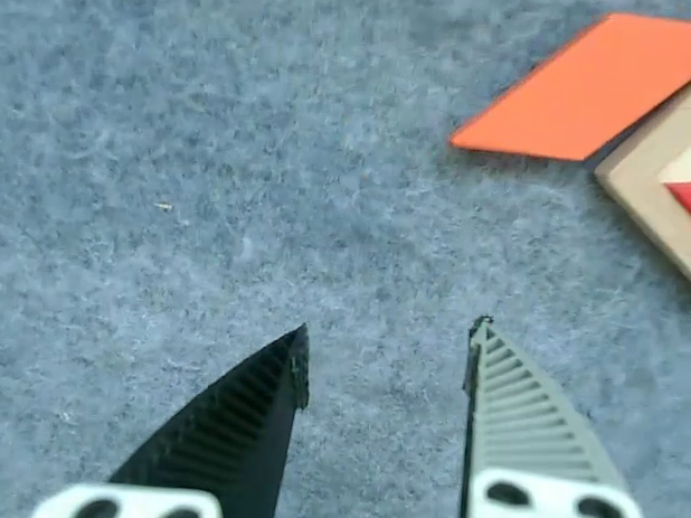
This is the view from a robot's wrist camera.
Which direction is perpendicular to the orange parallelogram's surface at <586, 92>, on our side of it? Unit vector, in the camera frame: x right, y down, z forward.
(0.00, 0.26, -0.97)
